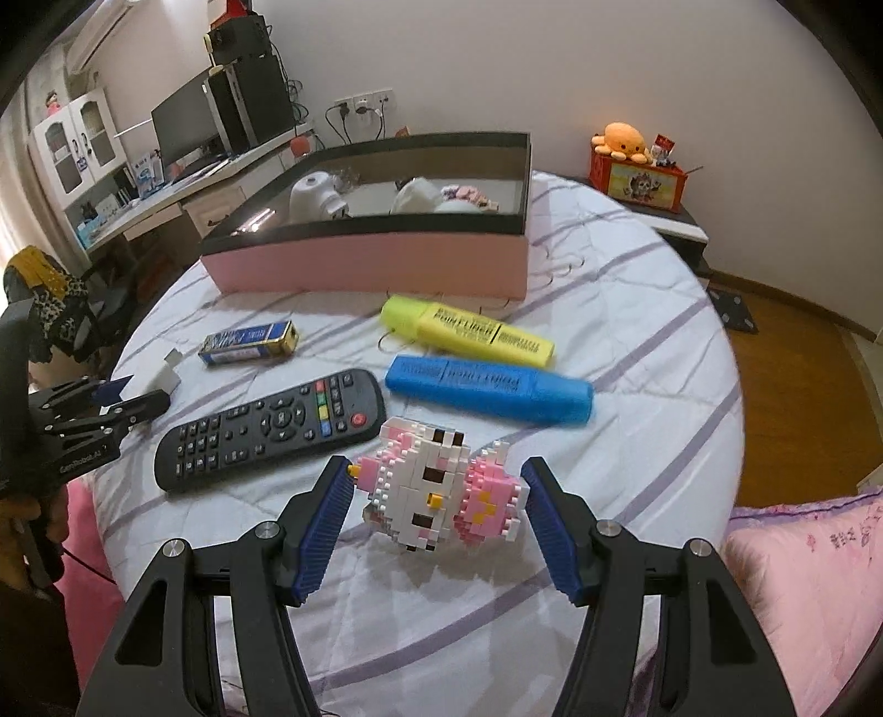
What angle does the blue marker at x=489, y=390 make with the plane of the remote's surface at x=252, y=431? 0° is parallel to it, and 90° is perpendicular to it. 4 deg.
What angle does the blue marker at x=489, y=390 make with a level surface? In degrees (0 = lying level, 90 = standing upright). 2 deg.
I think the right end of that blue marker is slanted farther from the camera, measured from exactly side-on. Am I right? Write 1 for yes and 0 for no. 0
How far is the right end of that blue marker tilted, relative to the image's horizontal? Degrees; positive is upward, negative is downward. -9
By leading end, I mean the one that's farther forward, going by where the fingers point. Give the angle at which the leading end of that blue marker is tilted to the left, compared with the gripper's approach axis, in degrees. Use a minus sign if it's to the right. 69
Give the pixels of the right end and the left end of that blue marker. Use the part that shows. x=593, y=407 and x=385, y=373
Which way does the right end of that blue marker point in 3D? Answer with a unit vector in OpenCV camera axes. [0.94, 0.13, -0.31]
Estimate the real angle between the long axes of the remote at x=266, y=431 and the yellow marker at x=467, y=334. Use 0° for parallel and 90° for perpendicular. 45 deg.
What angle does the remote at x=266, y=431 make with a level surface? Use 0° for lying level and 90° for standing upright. 3 deg.
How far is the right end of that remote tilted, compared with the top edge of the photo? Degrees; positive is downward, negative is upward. -17
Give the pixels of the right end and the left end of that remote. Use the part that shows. x=384, y=396 and x=150, y=465
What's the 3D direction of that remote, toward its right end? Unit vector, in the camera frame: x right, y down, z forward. [0.95, -0.28, 0.16]
